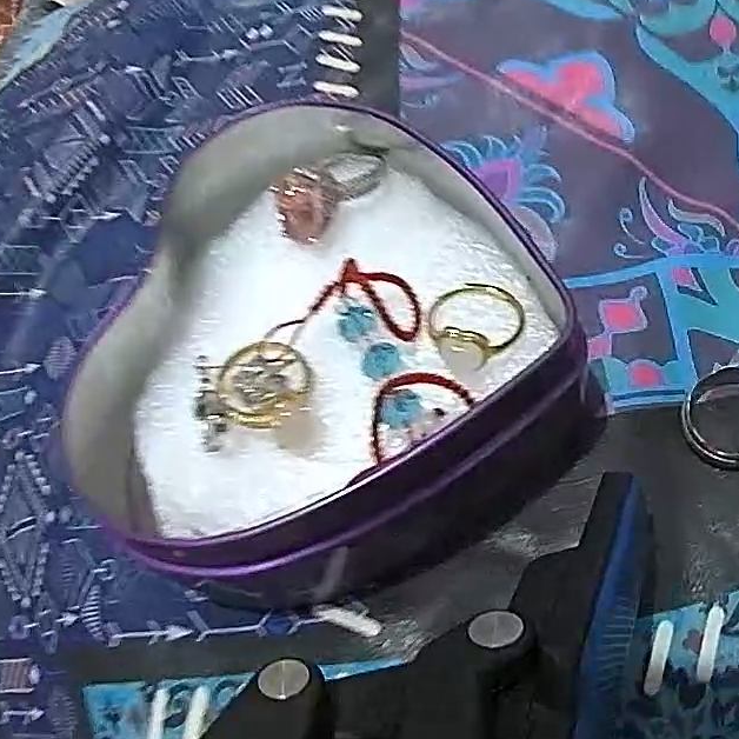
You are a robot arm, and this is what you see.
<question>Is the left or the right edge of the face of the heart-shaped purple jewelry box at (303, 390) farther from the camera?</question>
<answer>the left edge</answer>
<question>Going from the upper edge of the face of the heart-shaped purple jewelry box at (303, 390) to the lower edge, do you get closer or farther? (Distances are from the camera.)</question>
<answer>closer</answer>
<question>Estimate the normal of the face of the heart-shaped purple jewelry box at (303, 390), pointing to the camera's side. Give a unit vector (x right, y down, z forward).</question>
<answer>[-0.31, -0.53, -0.79]</answer>
